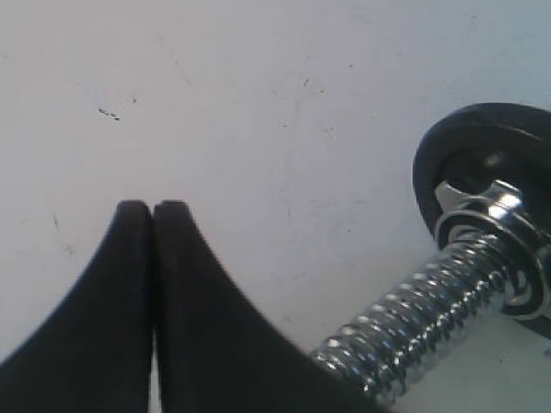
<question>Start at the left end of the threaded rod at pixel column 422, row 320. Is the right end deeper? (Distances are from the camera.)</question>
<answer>Yes.</answer>
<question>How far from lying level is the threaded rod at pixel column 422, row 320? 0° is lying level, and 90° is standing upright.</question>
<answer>2 degrees.</answer>
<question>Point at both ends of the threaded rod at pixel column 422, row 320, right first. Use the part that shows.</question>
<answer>column 506, row 246 and column 339, row 393</answer>
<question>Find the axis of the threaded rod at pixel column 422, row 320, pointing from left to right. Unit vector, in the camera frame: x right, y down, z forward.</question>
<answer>x=0.73, y=-0.50, z=0.47</answer>
